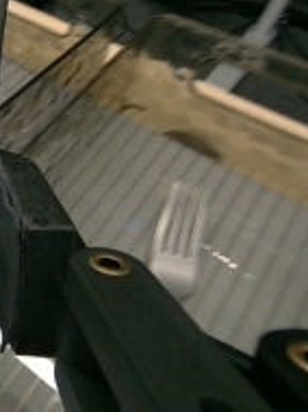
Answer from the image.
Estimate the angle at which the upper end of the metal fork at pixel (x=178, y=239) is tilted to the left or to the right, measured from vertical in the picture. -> 9 degrees right.
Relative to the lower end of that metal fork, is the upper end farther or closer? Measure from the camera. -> Farther.
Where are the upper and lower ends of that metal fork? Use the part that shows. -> (x=188, y=182) and (x=169, y=297)
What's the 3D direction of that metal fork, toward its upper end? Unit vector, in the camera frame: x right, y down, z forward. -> x=0.16, y=-0.69, z=0.70
